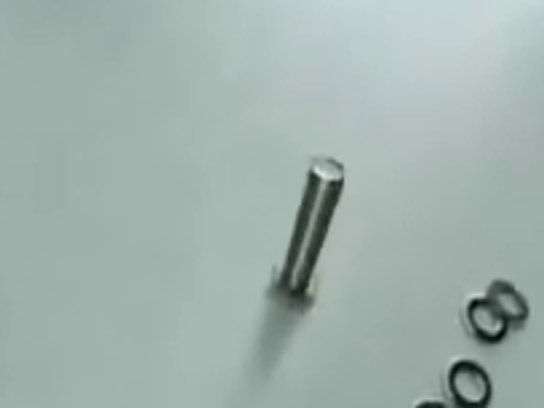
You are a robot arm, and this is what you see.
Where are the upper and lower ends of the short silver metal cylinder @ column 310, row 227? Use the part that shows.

column 331, row 158 and column 289, row 296

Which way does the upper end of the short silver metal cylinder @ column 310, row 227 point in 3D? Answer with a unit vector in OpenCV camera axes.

x=0.13, y=-0.63, z=-0.76

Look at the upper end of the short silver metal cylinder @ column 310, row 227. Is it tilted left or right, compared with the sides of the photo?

right

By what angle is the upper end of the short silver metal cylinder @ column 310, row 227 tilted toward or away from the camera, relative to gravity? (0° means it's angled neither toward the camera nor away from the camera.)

toward the camera by 2°

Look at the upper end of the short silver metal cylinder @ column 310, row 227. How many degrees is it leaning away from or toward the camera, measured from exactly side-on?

toward the camera by 52°

